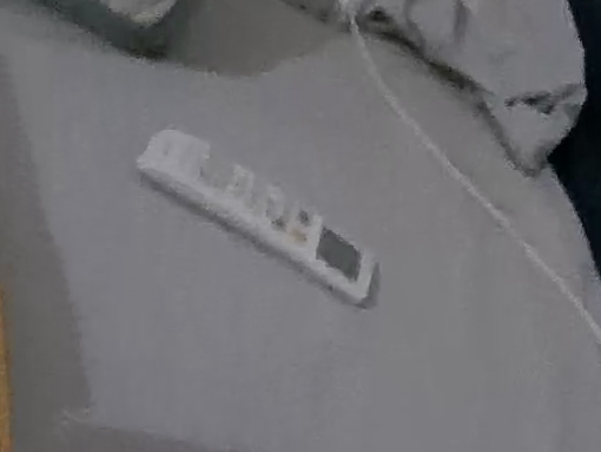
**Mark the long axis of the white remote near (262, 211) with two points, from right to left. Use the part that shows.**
(373, 288) and (146, 142)

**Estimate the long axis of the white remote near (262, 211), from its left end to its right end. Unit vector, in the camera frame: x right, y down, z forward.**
x=0.86, y=0.50, z=0.04

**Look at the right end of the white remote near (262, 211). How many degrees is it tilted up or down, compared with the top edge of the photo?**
33 deg down

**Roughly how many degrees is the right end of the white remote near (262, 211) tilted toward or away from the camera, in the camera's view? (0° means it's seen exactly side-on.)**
0 deg

